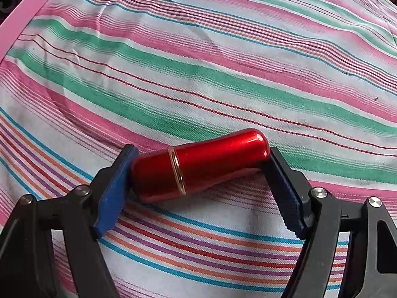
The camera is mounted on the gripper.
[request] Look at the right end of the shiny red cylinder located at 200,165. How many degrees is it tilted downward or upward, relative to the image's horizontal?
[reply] 17° upward
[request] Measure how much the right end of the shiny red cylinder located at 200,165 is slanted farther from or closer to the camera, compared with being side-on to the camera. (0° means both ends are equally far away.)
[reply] 5° farther from the camera
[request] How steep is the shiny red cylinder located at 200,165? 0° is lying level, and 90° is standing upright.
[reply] 3°
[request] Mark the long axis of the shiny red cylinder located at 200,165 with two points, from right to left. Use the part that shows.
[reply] 267,142 and 131,183
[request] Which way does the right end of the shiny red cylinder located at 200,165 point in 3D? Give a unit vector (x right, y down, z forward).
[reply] (0.95, -0.28, 0.10)
